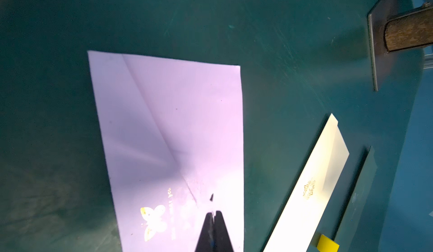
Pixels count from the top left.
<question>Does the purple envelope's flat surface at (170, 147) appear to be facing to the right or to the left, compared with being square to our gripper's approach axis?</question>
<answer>Right.</answer>
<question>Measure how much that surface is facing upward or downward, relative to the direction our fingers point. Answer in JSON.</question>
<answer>{"direction": "up", "degrees": 18}</answer>
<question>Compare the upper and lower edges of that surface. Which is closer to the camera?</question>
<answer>Upper.</answer>
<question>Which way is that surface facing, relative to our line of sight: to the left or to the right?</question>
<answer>Right.</answer>
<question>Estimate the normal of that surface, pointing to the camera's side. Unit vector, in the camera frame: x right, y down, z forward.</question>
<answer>(0.50, 0.13, -0.85)</answer>
